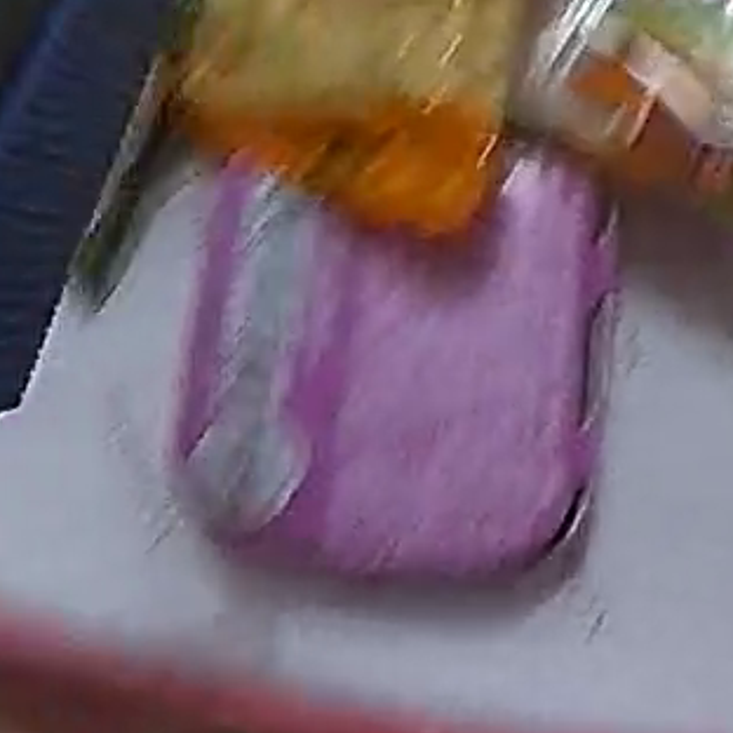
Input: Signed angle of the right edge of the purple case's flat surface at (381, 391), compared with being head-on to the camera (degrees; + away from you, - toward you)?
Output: -7
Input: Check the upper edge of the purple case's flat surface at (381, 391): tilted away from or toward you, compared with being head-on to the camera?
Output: away from me
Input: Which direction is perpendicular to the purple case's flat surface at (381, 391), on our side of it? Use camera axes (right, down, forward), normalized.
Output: (-0.12, -0.16, -0.98)
